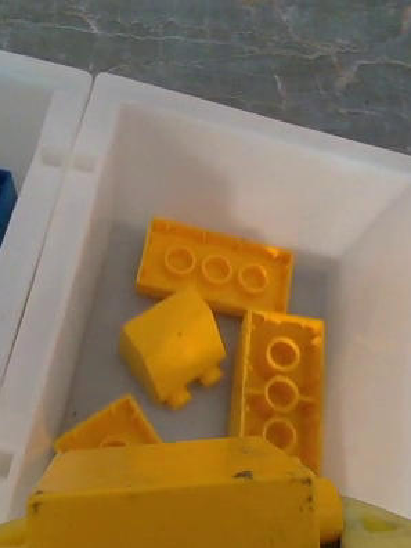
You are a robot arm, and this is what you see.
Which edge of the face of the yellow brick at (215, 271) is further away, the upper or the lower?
Upper.

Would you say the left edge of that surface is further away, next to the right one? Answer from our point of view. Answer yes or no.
No.

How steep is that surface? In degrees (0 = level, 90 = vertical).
1 degree.

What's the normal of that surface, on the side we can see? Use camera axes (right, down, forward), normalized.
[0.19, -0.45, -0.87]

